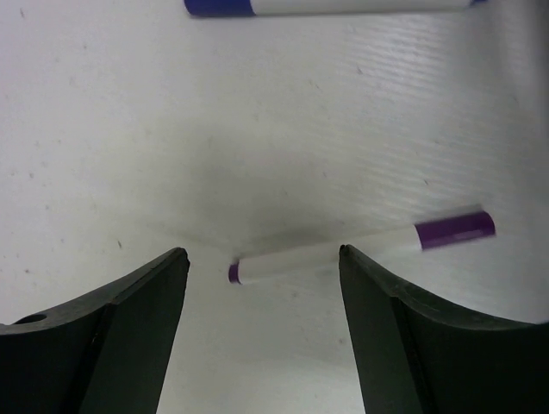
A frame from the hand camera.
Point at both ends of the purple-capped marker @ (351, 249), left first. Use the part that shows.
(227, 273) and (493, 222)
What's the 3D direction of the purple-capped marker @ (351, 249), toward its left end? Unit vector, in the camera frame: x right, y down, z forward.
[-0.93, 0.22, 0.29]
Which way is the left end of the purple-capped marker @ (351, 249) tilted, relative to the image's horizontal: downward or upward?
Down
